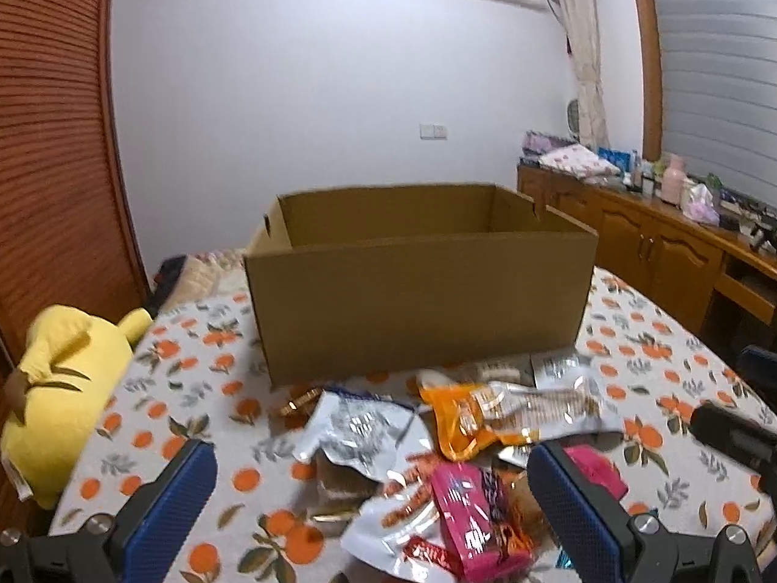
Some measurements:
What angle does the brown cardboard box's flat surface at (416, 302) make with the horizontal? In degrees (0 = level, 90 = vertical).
88°

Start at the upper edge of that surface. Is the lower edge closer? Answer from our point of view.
No

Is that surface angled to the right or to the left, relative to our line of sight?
Right

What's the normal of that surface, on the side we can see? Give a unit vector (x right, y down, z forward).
(0.18, 0.46, -0.87)

